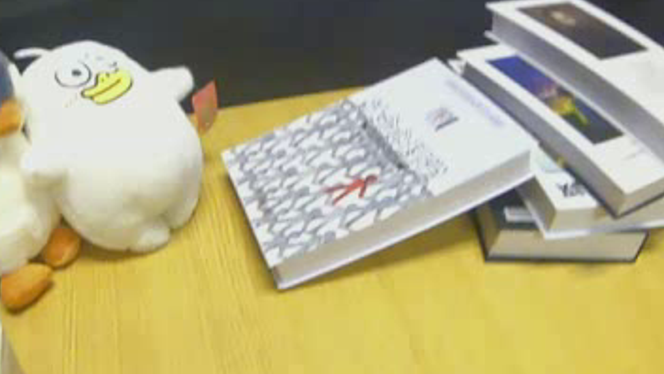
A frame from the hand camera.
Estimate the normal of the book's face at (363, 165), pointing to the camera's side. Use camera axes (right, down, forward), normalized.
(-0.22, -0.72, -0.66)
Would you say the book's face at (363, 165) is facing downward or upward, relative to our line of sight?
up
